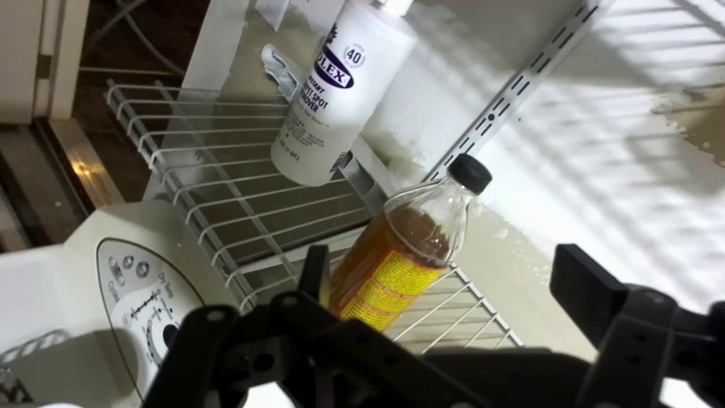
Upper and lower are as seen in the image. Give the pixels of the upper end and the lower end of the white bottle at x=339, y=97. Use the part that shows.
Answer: x=393, y=8 and x=289, y=179
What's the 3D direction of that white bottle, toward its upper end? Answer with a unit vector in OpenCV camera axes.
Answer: [0.52, -0.68, -0.52]
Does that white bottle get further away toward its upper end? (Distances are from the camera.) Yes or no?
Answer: no
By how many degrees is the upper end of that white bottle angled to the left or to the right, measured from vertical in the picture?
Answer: to the right by 31 deg
